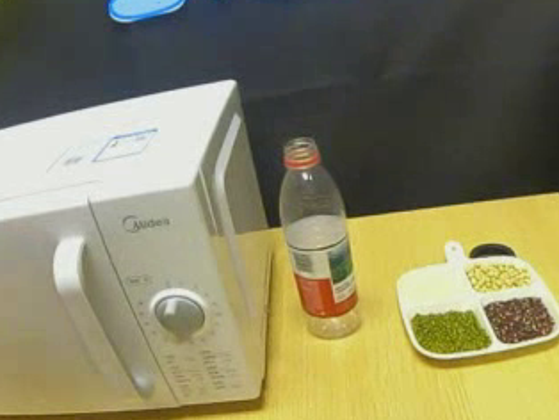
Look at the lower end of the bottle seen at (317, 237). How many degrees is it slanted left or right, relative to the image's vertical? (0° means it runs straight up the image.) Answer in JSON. {"direction": "right", "degrees": 12}
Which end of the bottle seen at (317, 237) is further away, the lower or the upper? Lower.
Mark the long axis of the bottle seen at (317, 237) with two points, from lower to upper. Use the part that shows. (338, 337) and (297, 138)
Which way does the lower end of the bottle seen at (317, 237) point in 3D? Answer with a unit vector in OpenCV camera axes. [0.19, 0.95, 0.26]
